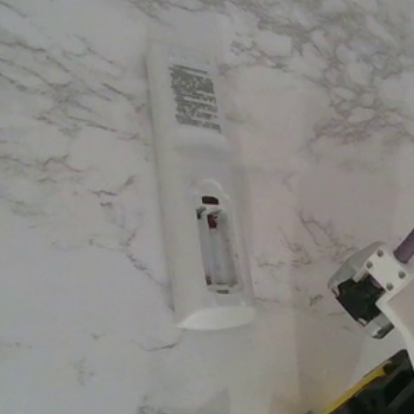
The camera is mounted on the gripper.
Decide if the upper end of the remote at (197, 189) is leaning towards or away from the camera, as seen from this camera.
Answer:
away
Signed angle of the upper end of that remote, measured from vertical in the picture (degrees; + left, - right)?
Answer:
9
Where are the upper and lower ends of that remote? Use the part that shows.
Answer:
(174, 38) and (219, 331)
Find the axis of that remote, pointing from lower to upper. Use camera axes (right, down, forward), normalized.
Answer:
(-0.14, -0.93, 0.35)
